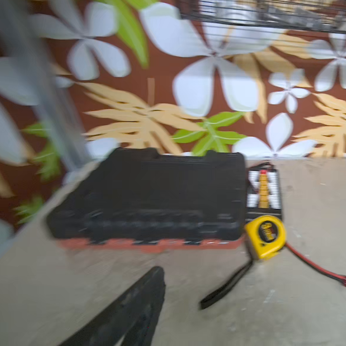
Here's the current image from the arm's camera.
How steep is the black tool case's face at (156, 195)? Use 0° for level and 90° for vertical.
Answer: 0°
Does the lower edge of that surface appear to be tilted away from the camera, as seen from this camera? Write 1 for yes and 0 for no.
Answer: 0
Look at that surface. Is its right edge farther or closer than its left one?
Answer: Closer
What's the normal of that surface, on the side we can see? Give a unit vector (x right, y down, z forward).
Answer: (-0.17, -0.80, -0.57)
